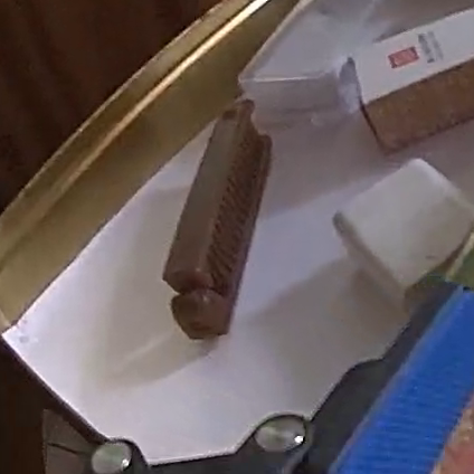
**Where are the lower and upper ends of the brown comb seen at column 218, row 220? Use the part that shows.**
column 194, row 339 and column 252, row 103

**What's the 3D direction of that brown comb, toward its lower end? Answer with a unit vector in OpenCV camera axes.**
[-0.19, 0.72, -0.67]

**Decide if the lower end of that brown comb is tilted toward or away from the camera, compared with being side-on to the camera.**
Toward the camera.

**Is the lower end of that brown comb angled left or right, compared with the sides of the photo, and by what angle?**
Left by 14 deg.

